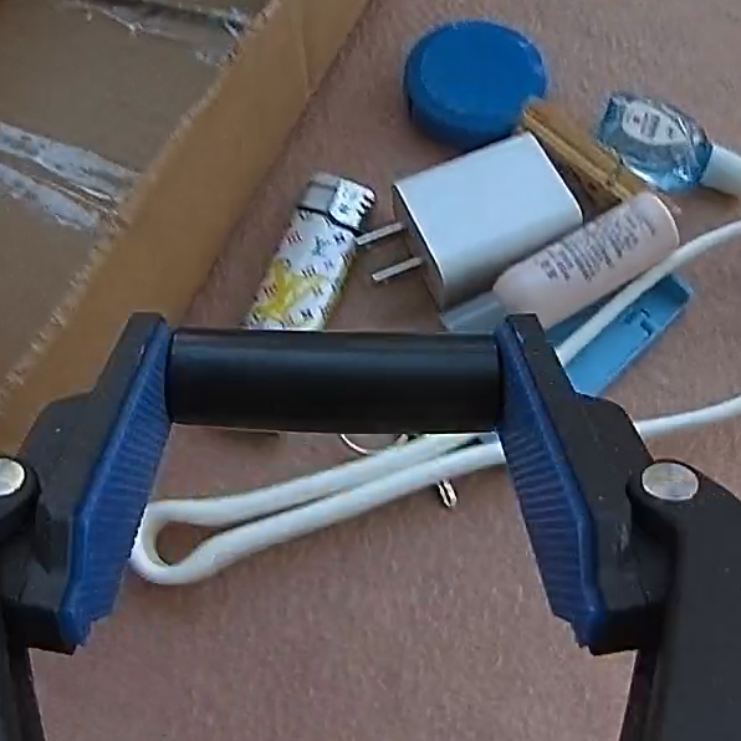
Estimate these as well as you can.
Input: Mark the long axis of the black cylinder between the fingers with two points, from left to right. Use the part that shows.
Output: <167, 376> and <501, 385>
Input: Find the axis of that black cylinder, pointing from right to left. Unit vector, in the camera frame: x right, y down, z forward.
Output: [-1.00, -0.02, 0.00]
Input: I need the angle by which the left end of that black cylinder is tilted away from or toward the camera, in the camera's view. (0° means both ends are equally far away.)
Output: away from the camera by 2°
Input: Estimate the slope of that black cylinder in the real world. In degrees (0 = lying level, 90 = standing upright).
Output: 3°
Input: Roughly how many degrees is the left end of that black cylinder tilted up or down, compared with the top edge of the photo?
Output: up by 1°
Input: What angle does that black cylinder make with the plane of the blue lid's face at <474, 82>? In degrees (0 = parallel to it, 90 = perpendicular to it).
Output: 3°
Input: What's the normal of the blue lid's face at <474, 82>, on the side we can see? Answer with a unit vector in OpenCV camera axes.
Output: [-0.05, -0.30, -0.95]
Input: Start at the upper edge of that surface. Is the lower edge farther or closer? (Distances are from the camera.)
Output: closer
